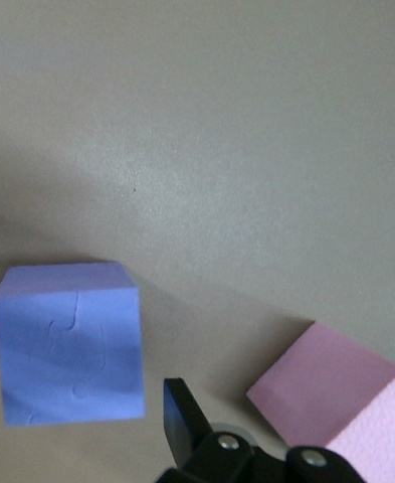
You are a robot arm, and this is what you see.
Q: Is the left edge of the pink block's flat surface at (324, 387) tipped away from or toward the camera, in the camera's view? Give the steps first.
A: Normal (right, down, forward): (-0.70, -0.64, -0.32)
Result: Away.
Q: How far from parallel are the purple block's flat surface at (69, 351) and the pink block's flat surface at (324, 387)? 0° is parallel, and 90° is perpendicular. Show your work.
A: Normal (right, down, forward): (0.32, 0.12, -0.94)
Other normal: (-0.70, -0.64, -0.32)
Result: 90°.
